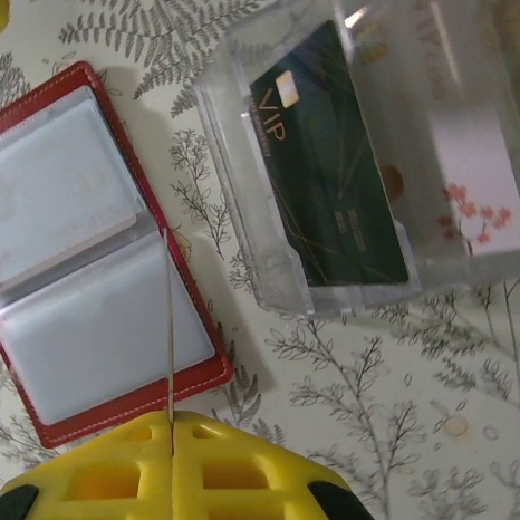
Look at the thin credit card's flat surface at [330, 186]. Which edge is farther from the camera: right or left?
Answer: The left edge
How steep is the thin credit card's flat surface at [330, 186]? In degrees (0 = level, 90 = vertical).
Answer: 35°
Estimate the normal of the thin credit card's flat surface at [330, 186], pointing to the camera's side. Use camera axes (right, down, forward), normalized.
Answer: (-0.54, 0.23, -0.81)
